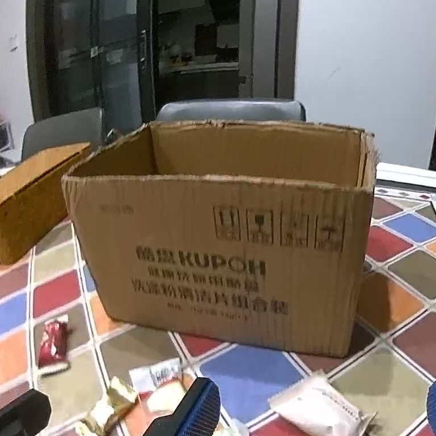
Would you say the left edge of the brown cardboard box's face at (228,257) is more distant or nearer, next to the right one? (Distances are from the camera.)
more distant
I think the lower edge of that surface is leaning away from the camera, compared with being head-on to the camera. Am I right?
yes
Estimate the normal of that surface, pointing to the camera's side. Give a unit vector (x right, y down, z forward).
[-0.36, 0.49, -0.79]
